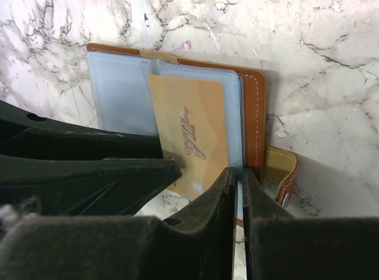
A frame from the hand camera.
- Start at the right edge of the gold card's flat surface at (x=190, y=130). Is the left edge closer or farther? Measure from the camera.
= farther
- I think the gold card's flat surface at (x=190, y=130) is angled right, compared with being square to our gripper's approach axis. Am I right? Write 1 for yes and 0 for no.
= 0
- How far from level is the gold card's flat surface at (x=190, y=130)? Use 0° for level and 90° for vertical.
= 5°
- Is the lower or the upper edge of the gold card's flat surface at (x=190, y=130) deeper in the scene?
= the lower edge
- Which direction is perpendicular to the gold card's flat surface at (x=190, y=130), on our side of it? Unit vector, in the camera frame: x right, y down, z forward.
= [-0.63, 0.36, -0.69]
